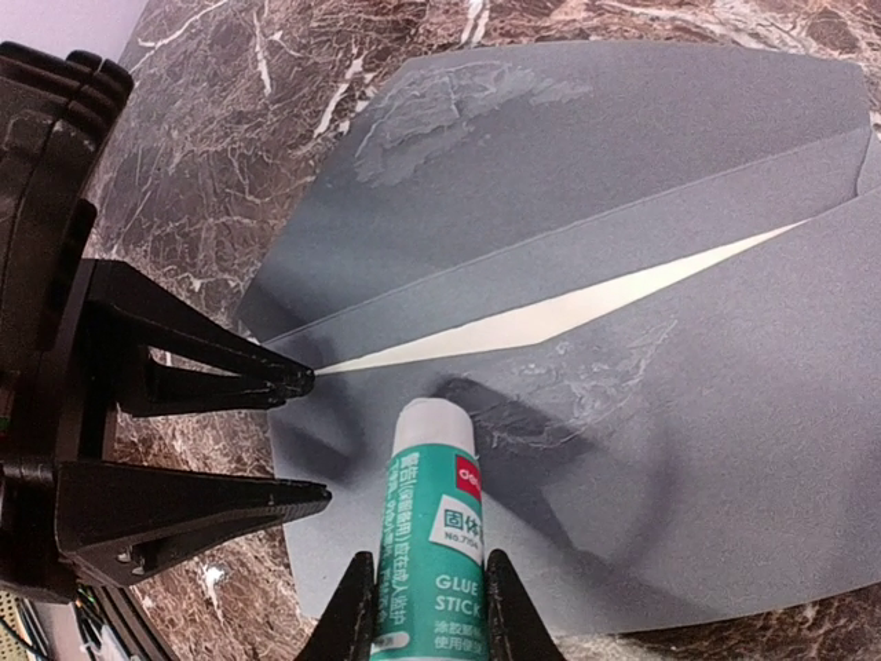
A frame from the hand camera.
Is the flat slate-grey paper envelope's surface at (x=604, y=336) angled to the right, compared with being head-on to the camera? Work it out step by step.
Normal (right, down, forward): (-0.49, -0.10, -0.87)
Result: no
